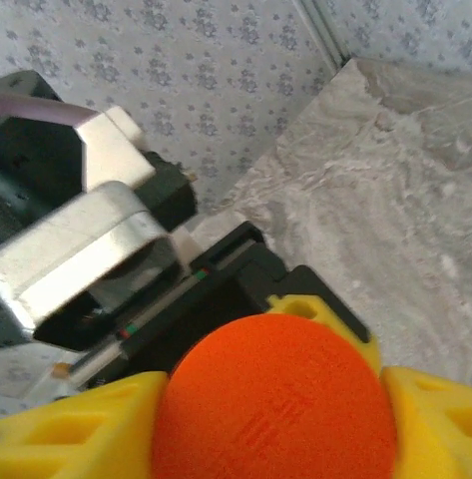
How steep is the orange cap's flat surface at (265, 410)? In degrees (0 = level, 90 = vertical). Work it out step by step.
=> Normal (right, down, forward): [-0.05, -0.50, -0.86]
Up: [-0.59, -0.49, -0.64]
Result: 34 degrees
